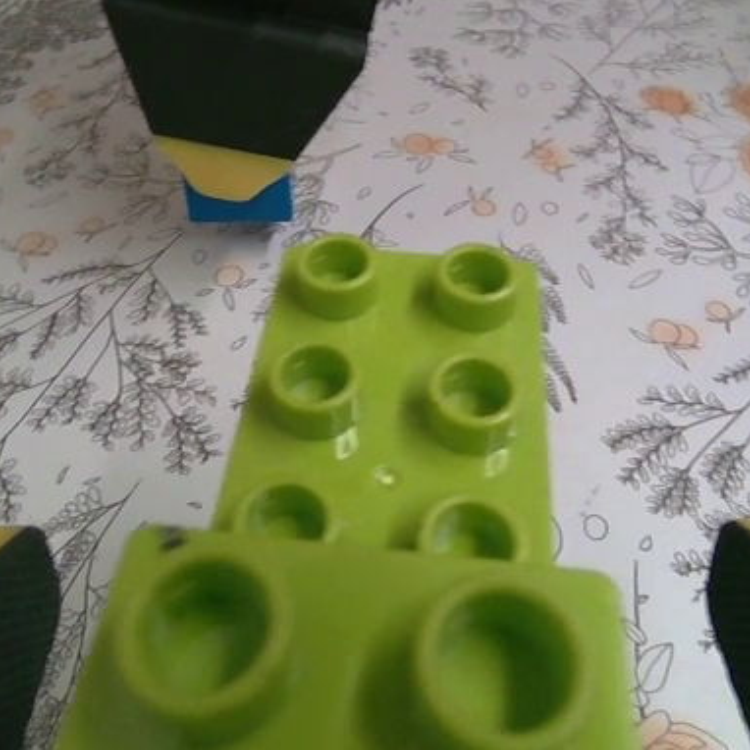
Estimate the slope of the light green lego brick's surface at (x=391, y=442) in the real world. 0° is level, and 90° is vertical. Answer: 4°
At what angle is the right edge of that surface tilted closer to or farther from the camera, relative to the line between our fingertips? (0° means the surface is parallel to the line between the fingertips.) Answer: 2° farther from the camera
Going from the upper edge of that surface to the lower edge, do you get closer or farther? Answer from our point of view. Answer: closer
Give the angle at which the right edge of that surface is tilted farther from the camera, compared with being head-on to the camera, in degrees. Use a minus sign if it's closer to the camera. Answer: 3
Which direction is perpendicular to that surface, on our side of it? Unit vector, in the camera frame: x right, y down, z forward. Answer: (0.02, -0.56, -0.83)
